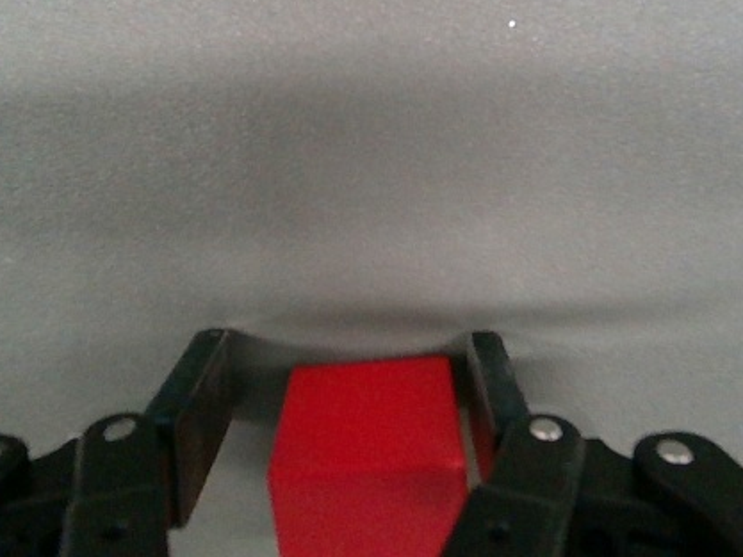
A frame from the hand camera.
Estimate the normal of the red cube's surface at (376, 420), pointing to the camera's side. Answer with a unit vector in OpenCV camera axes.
x=-0.07, y=-0.86, z=-0.51
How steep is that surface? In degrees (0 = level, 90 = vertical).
82 degrees
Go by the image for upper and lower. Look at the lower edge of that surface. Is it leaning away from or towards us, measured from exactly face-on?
towards
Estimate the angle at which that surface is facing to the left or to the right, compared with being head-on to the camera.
left by 6 degrees
